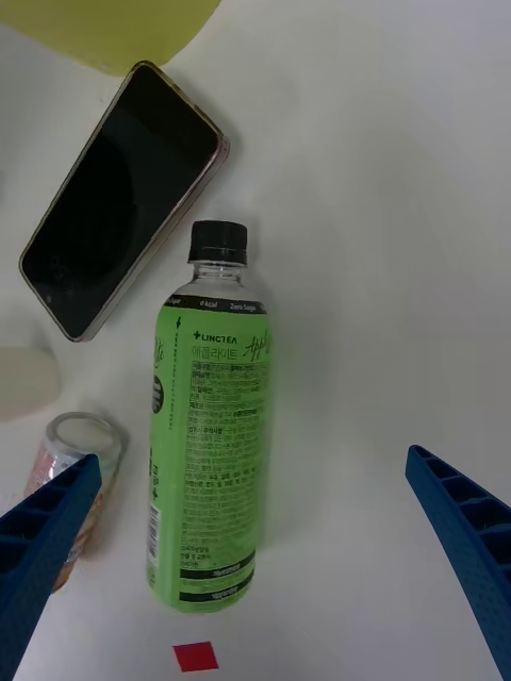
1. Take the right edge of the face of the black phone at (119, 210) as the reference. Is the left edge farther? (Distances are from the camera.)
Yep.
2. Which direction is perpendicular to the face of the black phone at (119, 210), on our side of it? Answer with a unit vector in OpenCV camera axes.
x=-0.42, y=0.08, z=-0.90
